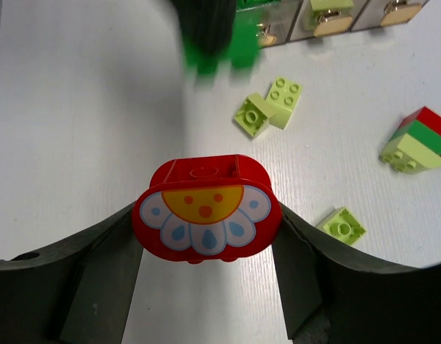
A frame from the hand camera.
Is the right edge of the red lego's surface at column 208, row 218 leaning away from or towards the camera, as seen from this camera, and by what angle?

3° towards

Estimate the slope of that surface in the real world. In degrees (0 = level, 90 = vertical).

27°

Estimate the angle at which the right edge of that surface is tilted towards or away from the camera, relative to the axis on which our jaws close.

0°

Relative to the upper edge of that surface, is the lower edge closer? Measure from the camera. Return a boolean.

false

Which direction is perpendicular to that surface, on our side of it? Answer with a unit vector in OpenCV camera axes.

(-0.01, 0.25, -0.97)

